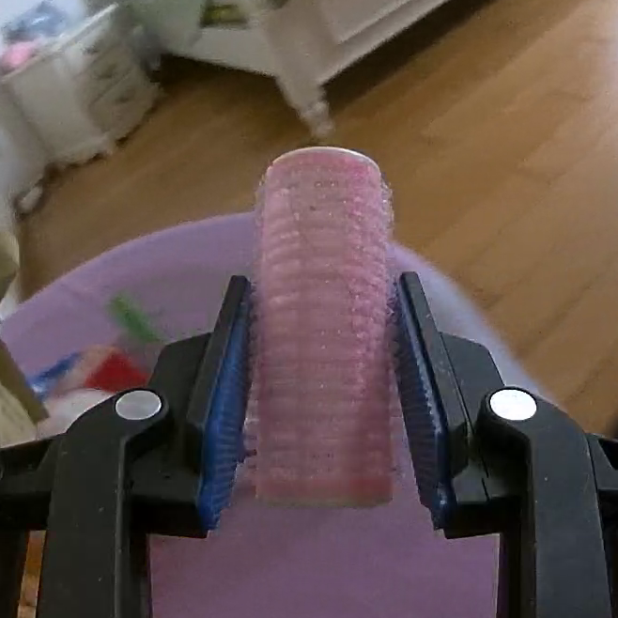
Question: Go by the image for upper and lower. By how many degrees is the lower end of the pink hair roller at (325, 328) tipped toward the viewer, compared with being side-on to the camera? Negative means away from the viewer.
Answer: 11

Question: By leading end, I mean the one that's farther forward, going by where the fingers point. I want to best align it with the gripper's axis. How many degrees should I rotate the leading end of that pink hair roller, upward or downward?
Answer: Turn it downward by 49 deg.

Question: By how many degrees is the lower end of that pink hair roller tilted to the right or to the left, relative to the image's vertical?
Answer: To the left by 1 deg.

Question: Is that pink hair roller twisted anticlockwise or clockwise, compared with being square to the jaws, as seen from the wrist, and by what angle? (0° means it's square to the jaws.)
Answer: Clockwise by 2 deg.

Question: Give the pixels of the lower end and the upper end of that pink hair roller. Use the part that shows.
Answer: (321, 506) and (328, 147)

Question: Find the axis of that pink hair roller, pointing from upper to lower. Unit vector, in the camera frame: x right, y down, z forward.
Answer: x=-0.03, y=0.98, z=-0.20

